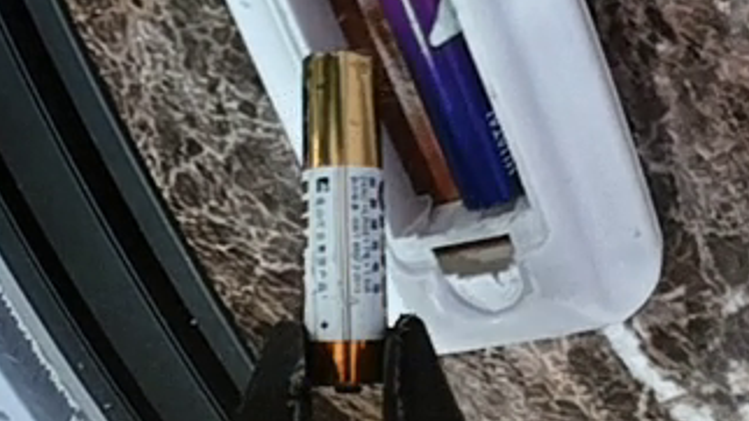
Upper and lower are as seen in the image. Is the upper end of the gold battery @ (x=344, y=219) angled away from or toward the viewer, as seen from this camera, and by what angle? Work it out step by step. Ends: upper (x=339, y=52); lower (x=348, y=387)
Axis, lower to upper (right, down, forward): (-0.03, -0.99, -0.12)
Result: 8 deg toward the viewer
